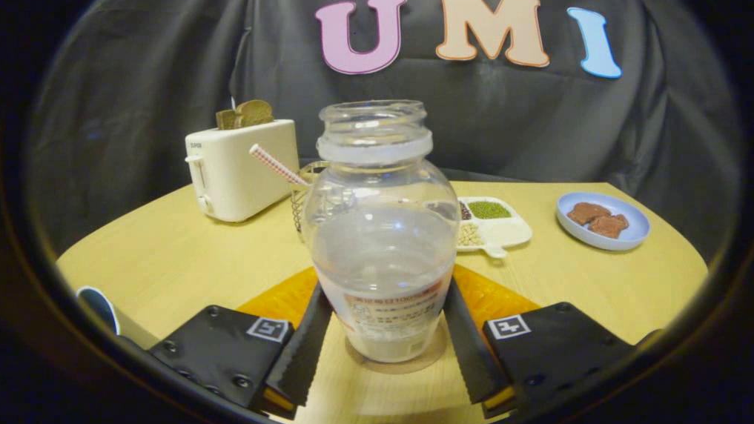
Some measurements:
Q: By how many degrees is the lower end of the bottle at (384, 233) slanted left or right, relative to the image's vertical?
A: 5 deg right
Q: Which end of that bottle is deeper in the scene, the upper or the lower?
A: The lower end
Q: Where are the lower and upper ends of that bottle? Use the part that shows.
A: (398, 362) and (374, 100)
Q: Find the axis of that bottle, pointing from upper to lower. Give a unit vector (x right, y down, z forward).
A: x=0.07, y=0.96, z=0.26
